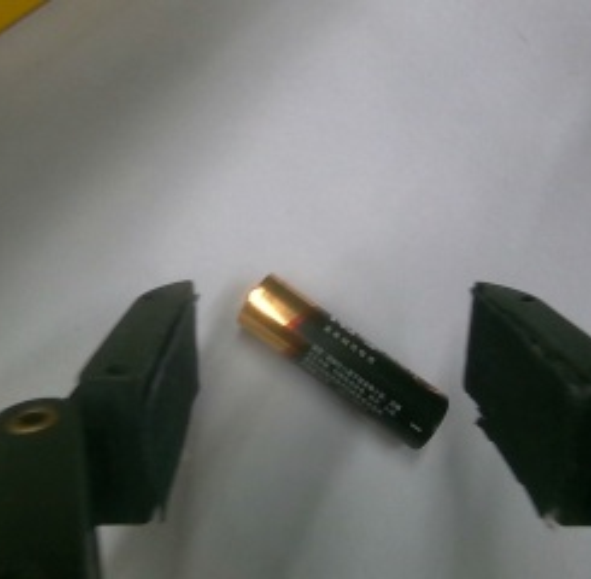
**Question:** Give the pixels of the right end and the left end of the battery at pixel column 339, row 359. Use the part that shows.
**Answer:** column 437, row 428 and column 247, row 295

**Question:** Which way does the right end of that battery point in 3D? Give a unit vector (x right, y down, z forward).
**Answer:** (0.82, 0.56, -0.12)

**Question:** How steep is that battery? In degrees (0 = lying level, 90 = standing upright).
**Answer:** 3°

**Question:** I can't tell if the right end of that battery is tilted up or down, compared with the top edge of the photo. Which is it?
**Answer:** Down

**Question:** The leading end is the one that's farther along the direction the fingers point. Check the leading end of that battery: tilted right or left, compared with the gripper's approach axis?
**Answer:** Left

